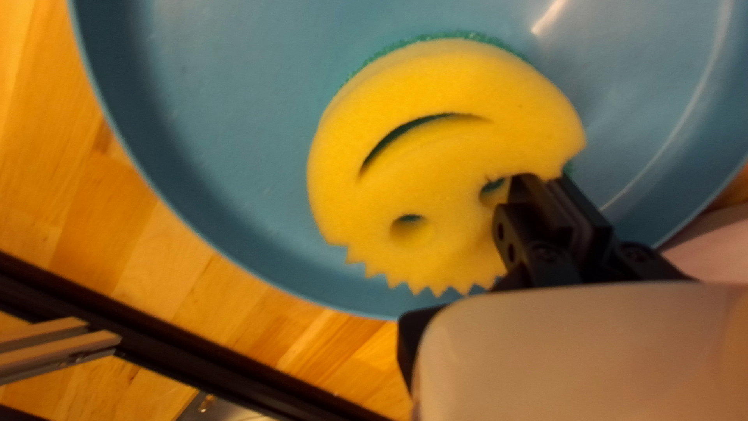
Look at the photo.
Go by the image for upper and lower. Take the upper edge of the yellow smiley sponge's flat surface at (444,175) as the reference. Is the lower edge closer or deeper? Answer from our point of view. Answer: deeper
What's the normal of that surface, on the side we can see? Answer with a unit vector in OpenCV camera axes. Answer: (0.00, 0.58, -0.81)
